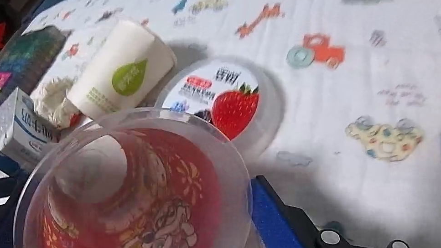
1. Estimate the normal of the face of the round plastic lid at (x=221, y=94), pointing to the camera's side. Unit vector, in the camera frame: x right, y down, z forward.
(-0.35, -0.53, -0.77)
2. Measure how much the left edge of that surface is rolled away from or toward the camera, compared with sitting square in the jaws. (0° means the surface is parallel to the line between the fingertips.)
33 deg away from the camera
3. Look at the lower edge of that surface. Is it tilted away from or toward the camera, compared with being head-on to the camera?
toward the camera
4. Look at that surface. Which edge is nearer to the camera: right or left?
the right edge
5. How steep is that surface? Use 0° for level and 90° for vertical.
1 deg
